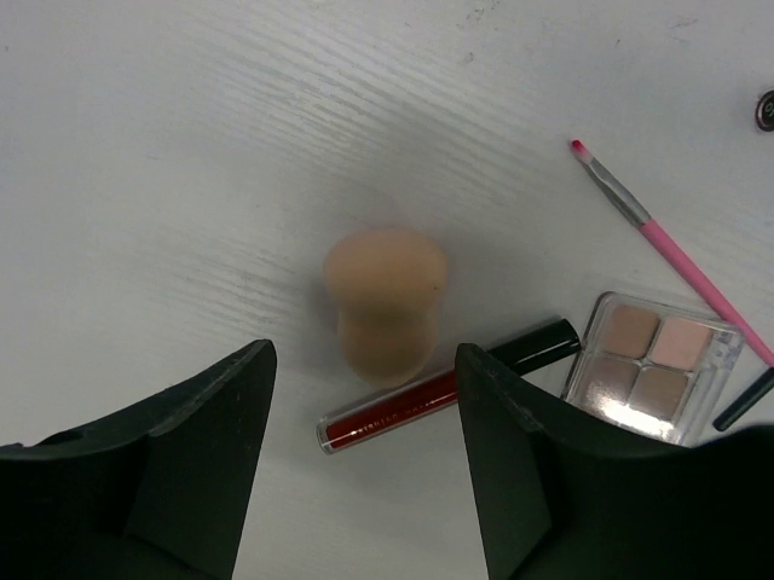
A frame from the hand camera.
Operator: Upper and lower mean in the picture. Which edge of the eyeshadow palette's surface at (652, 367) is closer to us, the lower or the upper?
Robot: upper
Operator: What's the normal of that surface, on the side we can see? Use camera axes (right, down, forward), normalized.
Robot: x=0.03, y=0.25, z=-0.97
